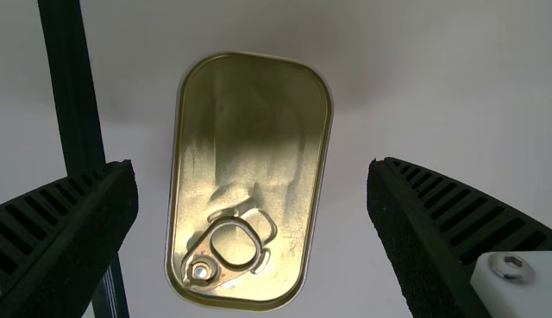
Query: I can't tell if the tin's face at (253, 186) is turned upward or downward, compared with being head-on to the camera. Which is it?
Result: Down
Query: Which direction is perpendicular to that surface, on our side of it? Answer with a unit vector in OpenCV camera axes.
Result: x=0.03, y=0.24, z=-0.97
